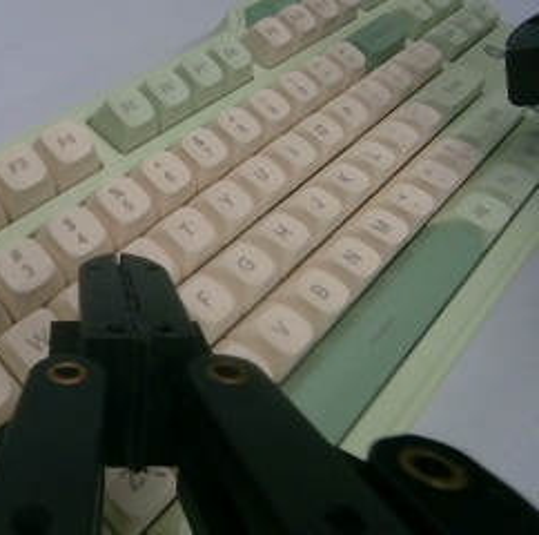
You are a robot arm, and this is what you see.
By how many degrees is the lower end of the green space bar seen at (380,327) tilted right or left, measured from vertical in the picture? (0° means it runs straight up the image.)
39 degrees left.
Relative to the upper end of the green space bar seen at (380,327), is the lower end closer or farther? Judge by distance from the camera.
Closer.
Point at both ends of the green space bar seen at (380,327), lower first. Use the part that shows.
(304,421) and (464,223)
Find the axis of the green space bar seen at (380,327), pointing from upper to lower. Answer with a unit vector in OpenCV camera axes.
[-0.52, 0.52, -0.68]
